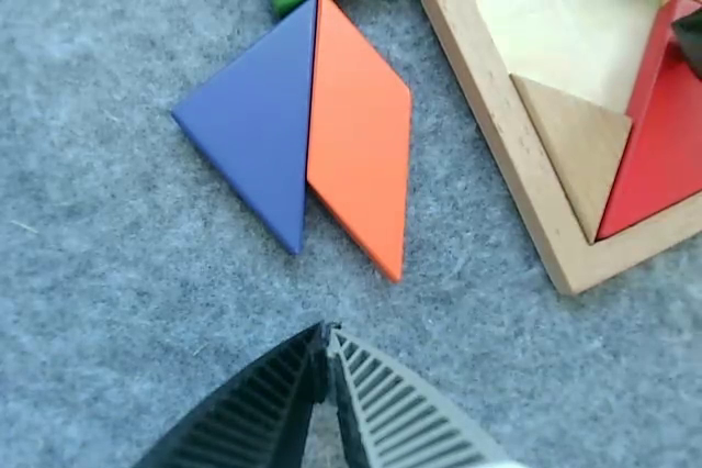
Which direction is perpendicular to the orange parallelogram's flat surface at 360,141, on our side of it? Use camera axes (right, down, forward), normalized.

[0.09, -0.10, -0.99]

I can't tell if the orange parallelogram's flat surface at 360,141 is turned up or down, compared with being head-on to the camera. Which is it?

Up

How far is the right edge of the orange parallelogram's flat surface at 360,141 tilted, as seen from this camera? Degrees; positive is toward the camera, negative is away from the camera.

-7

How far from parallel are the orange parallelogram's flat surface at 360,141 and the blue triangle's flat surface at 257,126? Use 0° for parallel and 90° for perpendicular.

0 degrees

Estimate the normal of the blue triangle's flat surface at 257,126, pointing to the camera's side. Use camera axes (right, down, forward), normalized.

[0.08, -0.10, -0.99]

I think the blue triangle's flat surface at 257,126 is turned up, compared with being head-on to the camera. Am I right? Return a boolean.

True

